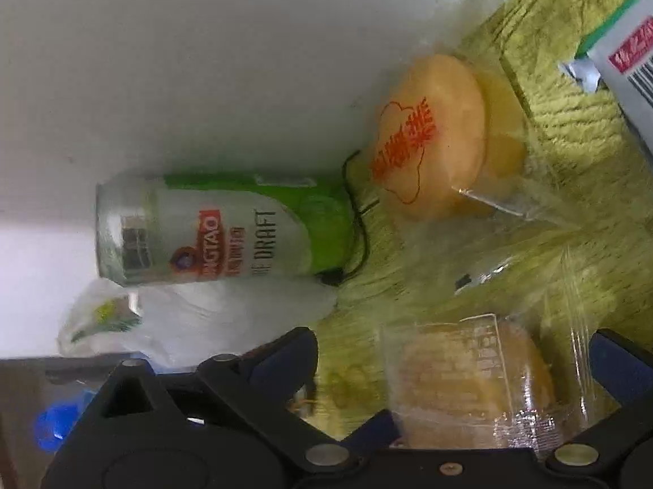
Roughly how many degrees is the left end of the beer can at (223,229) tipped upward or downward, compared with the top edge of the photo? 2 degrees downward
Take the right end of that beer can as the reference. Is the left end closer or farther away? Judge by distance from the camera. Closer
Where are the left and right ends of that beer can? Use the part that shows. (95,233) and (353,225)
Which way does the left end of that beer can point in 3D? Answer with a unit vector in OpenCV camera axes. (-0.89, 0.05, -0.45)
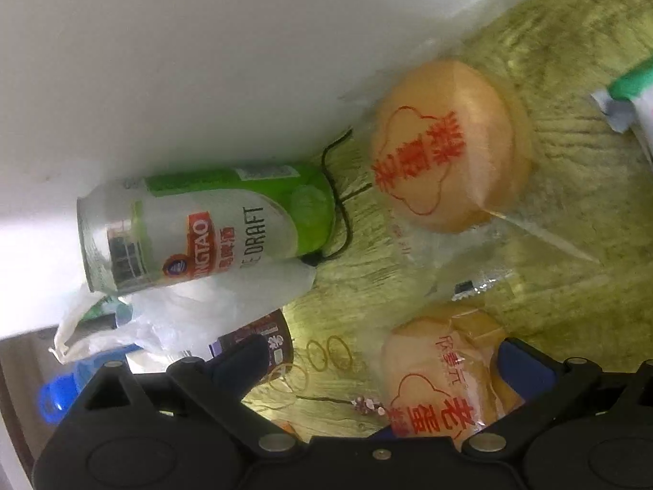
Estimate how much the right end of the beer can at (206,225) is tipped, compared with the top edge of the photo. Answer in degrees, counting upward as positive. 10
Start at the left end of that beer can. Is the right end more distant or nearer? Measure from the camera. More distant
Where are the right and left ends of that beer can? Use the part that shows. (334,204) and (81,250)
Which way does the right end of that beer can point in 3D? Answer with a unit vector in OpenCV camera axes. (0.80, -0.18, 0.57)
